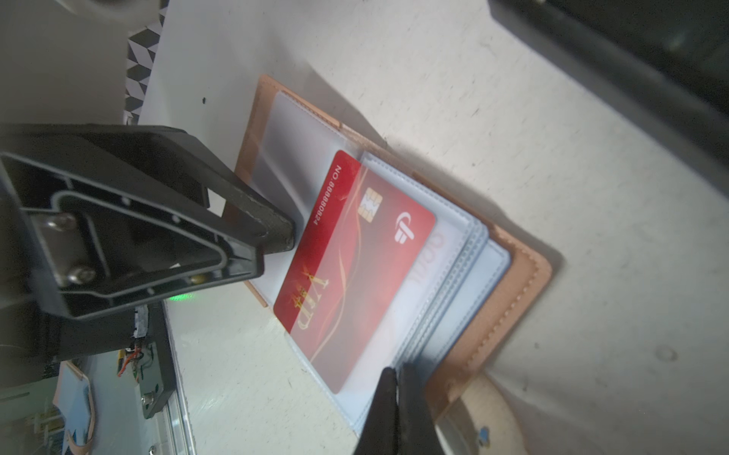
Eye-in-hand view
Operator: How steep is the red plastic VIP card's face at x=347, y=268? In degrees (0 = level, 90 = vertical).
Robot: 2 degrees
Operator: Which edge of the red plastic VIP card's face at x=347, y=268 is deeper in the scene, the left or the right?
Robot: The left edge
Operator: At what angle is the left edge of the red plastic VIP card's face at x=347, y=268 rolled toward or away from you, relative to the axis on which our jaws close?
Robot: 34 degrees away from me
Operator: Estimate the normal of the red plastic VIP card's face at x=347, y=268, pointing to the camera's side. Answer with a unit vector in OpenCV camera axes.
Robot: [-0.59, -0.04, -0.80]
